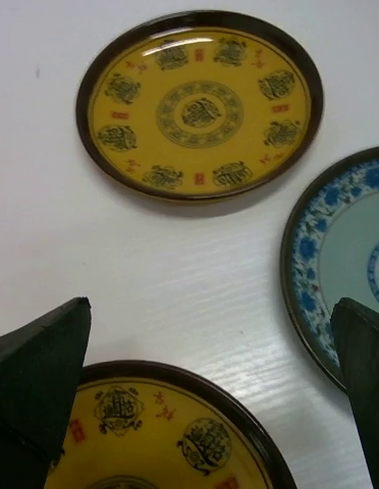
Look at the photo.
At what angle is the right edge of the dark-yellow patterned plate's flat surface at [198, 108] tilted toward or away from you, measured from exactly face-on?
toward me by 6°

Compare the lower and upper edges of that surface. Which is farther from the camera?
the upper edge

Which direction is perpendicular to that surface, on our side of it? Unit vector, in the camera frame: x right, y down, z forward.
[-0.10, -0.40, -0.91]

